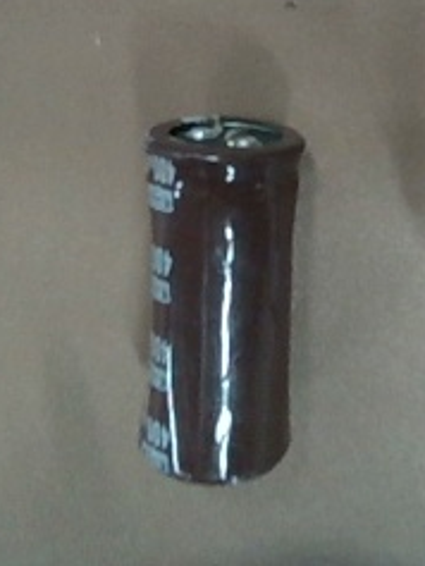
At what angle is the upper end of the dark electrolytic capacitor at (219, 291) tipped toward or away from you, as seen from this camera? toward by 22°
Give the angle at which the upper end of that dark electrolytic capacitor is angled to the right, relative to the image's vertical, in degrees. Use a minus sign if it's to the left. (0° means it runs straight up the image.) 2
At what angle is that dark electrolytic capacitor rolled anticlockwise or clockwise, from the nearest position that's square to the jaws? clockwise by 3°
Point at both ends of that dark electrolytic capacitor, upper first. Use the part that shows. (224, 117) and (213, 483)
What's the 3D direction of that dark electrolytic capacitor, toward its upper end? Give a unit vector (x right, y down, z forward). [0.02, -0.93, -0.36]
